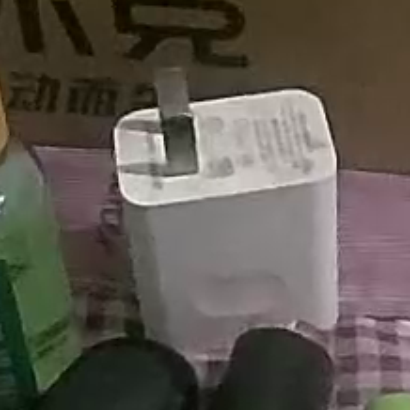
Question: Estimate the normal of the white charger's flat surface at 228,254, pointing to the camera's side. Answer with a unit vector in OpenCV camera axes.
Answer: (0.10, 0.67, -0.74)

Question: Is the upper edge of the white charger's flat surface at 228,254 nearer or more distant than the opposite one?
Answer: Nearer.

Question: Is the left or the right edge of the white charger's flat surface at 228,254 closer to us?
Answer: The left edge.

